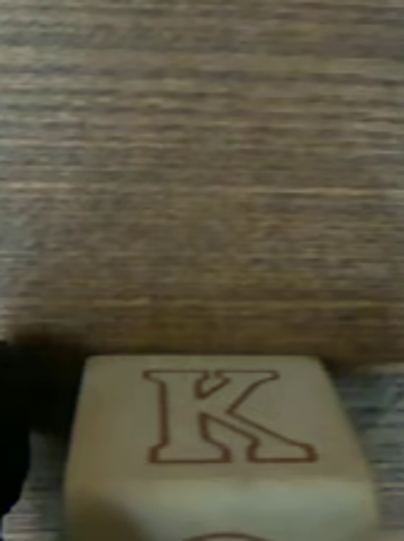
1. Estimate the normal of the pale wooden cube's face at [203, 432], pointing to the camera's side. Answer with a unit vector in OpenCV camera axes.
x=0.04, y=-0.94, z=-0.34
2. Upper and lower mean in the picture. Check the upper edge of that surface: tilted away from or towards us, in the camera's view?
away
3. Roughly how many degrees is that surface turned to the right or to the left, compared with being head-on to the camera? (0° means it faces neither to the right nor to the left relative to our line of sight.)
right by 4 deg
